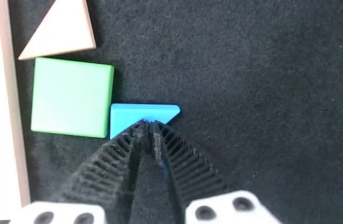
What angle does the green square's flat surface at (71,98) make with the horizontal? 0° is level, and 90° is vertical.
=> 1 deg
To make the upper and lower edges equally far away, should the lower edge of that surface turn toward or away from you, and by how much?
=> turn it toward me by 5 deg
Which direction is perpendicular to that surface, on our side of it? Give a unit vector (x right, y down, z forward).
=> x=0.03, y=0.14, z=-0.99
